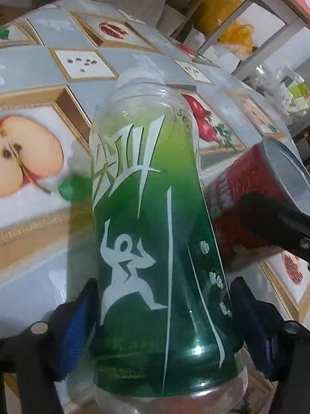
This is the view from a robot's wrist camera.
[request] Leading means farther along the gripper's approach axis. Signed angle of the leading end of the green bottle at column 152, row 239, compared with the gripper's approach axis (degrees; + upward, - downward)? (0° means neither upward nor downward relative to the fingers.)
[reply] 51
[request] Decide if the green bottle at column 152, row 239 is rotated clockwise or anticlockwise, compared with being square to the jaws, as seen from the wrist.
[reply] Anticlockwise
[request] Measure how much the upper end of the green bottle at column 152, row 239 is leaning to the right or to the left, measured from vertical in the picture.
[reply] To the left by 6°
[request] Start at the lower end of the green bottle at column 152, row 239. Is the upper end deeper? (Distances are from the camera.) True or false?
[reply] True
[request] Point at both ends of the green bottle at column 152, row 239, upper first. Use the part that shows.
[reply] column 138, row 78 and column 170, row 398
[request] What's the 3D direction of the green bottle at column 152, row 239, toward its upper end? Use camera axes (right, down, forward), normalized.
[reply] x=-0.09, y=-0.88, z=0.46
